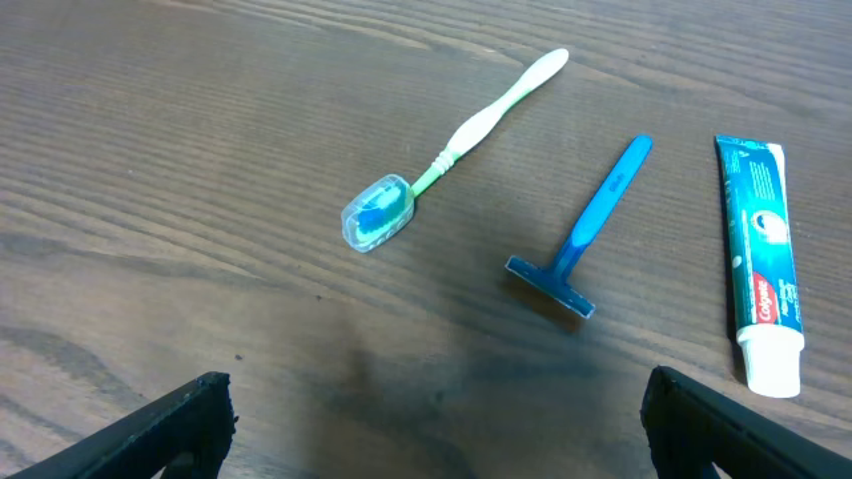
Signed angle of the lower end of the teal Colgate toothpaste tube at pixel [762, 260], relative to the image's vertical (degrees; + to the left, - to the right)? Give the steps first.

Ends: lower [776, 397]; upper [749, 130]
Result: -6

